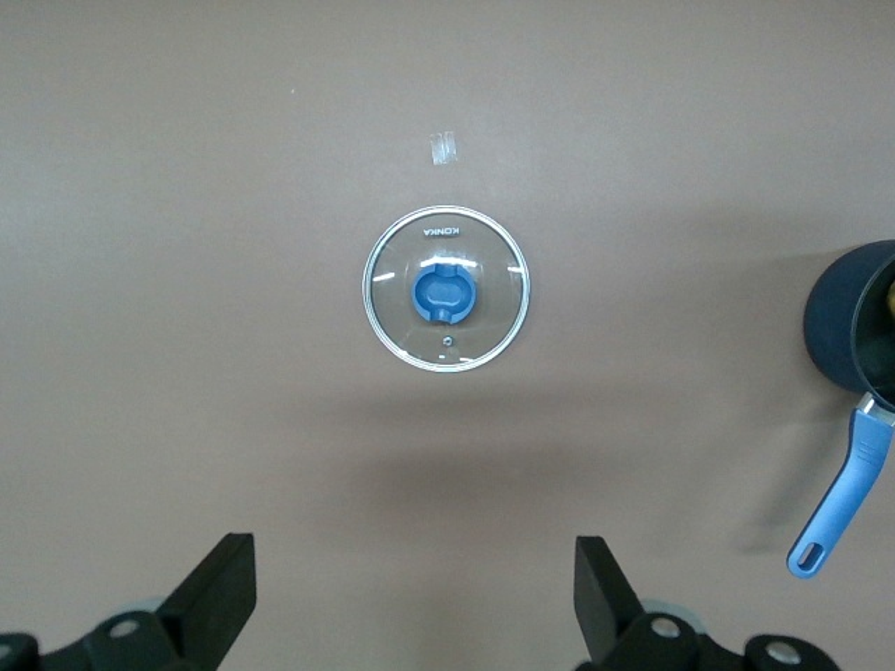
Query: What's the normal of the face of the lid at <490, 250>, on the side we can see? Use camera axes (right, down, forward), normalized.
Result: x=-0.05, y=0.14, z=-0.99
